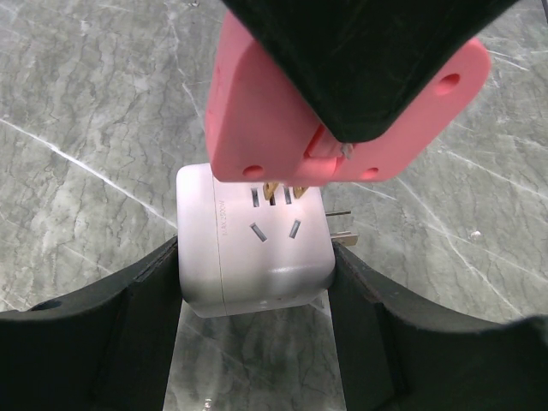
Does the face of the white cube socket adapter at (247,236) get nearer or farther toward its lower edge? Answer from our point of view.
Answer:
Nearer.
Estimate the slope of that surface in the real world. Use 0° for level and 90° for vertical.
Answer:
4 degrees.
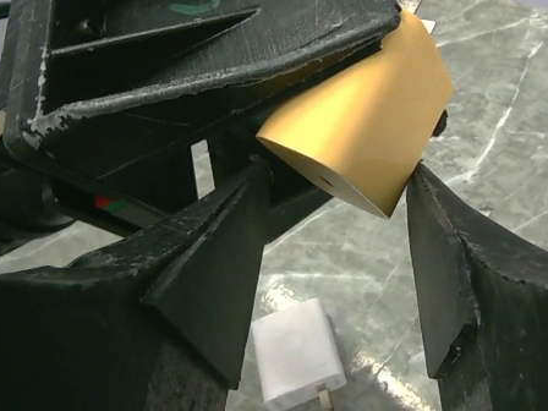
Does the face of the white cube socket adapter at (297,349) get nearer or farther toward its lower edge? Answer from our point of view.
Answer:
Nearer.
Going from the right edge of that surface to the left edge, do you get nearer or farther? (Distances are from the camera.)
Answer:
Farther.
